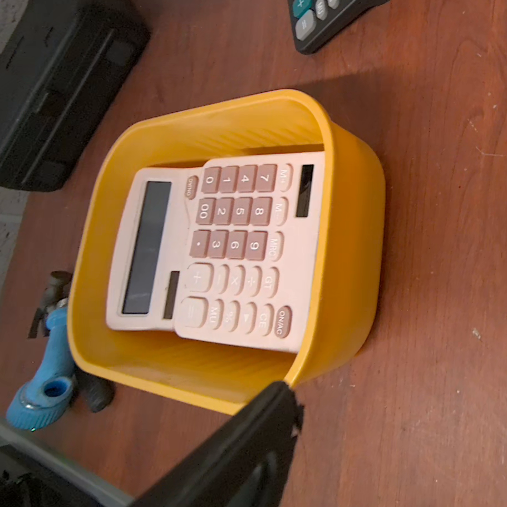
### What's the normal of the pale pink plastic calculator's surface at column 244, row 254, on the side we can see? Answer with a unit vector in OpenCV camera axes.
x=-0.75, y=-0.09, z=-0.66

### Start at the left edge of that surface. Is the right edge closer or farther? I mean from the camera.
closer

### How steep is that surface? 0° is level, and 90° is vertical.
5°

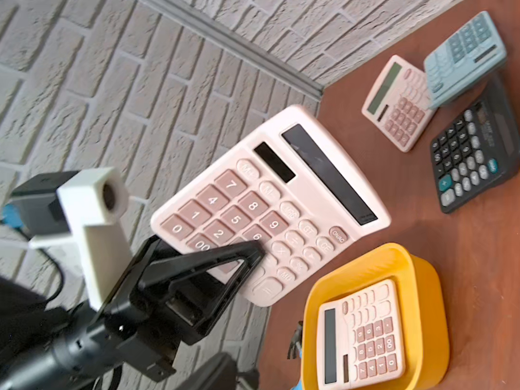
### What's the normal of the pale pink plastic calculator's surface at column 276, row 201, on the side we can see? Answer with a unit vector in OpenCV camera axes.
x=-0.23, y=0.44, z=-0.87

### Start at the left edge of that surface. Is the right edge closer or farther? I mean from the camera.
closer

